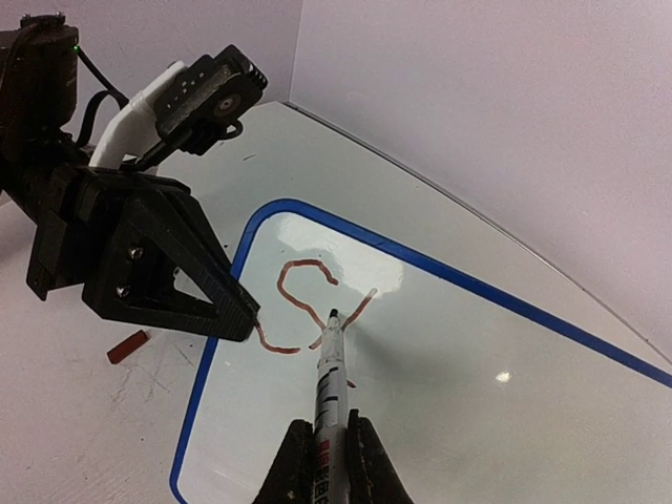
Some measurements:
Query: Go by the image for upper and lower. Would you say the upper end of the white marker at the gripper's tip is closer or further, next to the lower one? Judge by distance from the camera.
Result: Further.
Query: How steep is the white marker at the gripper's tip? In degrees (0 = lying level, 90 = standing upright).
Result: 23°.
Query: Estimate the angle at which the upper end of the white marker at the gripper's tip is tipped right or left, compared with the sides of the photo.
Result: 1° right.
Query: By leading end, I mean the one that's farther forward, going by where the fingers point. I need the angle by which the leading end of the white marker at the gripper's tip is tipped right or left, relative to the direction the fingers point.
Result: 1° right.
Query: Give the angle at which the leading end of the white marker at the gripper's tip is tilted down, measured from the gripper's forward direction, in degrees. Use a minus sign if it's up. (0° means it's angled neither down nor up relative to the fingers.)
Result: 6
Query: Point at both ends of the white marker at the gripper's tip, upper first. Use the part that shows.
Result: [332, 309] and [330, 503]
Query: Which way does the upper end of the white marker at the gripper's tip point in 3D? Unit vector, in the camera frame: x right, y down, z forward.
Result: x=0.00, y=-0.35, z=0.94
